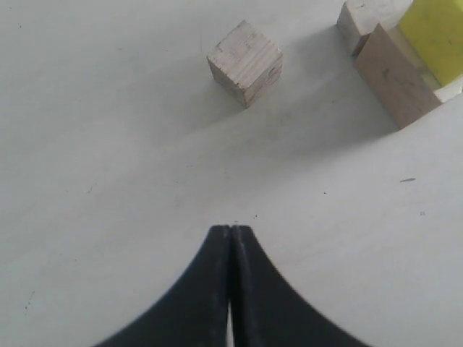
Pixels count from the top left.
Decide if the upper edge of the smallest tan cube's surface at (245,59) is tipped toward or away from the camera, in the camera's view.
away

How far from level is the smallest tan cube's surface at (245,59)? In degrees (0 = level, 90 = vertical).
0 degrees

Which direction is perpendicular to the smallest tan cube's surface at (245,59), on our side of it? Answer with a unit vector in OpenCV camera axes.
x=-0.08, y=-0.13, z=-0.99

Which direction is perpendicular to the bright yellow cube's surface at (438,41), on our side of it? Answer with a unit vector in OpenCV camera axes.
x=-0.85, y=0.52, z=0.00

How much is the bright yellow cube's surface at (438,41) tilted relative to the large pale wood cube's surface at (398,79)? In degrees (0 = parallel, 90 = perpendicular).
1 degree

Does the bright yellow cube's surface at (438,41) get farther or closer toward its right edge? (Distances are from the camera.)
closer

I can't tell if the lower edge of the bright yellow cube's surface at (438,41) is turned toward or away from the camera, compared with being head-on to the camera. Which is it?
away

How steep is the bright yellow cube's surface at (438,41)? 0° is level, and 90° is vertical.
90 degrees

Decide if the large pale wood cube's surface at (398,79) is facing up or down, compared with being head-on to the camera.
down

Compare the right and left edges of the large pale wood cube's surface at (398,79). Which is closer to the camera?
right

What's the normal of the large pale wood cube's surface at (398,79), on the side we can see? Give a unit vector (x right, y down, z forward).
x=-0.85, y=0.53, z=-0.01

